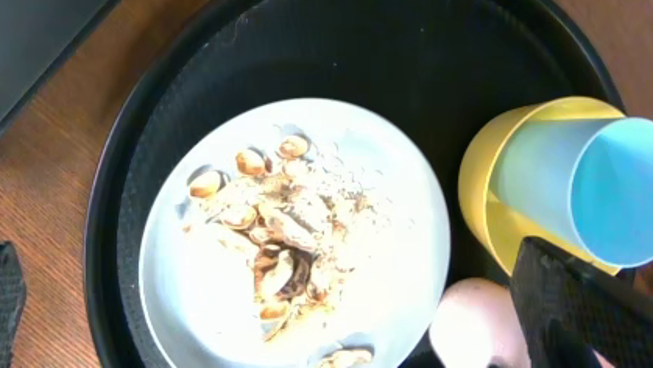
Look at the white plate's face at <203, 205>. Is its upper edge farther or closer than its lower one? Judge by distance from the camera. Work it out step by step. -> Normal (right, down, forward): x=0.31, y=0.25, z=-0.92
Result: closer
